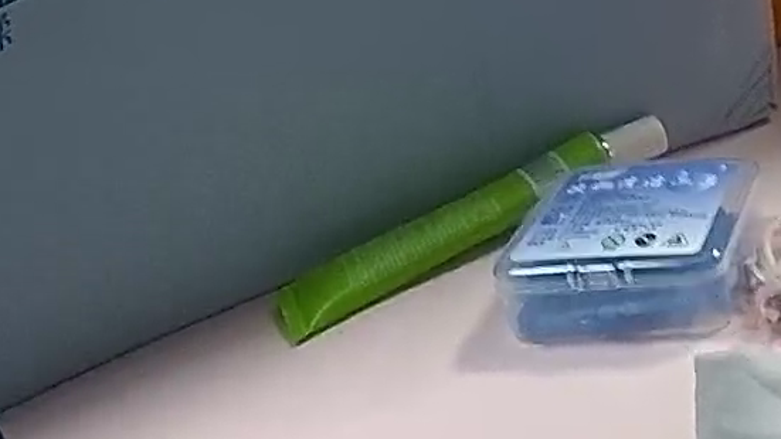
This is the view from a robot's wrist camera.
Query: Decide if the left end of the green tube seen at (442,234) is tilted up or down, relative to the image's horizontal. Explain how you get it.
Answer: Ends: left (280,328); right (609,147)
Result: down
